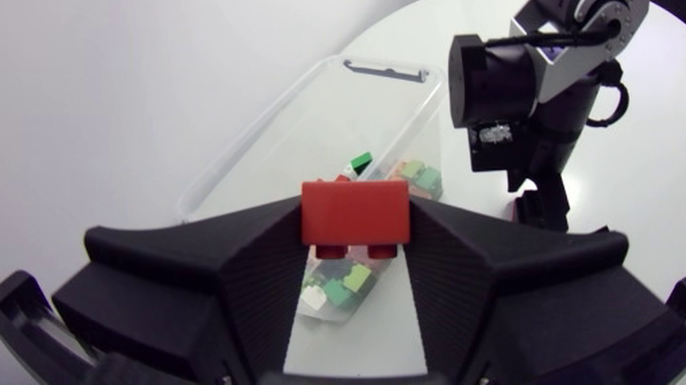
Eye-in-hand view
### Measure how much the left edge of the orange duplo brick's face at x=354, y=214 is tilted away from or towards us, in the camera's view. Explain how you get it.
Normal (right, down, forward): x=-0.04, y=0.02, z=-1.00
Result: 0°

